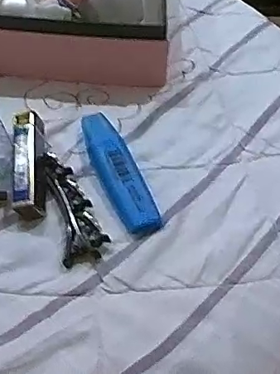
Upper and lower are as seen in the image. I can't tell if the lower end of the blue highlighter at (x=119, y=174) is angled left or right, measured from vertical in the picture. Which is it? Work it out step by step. Ends: lower (x=150, y=233); upper (x=89, y=114)
Result: right
